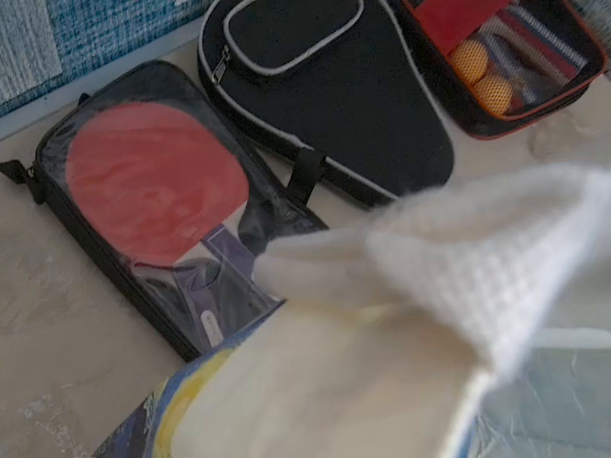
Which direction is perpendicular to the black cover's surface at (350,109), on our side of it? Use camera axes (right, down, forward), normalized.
x=0.24, y=-0.50, z=-0.83
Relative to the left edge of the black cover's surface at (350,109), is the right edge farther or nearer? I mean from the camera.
Farther.
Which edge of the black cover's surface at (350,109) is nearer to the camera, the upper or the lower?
Lower.
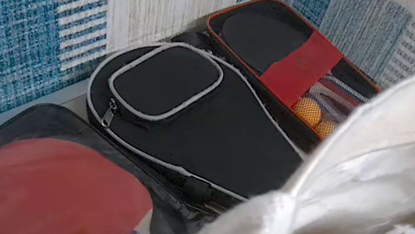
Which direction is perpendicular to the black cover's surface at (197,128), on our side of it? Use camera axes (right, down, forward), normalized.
x=0.23, y=-0.69, z=-0.68
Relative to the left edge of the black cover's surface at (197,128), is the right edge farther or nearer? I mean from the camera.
Farther.
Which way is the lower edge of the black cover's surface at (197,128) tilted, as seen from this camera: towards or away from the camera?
Towards.
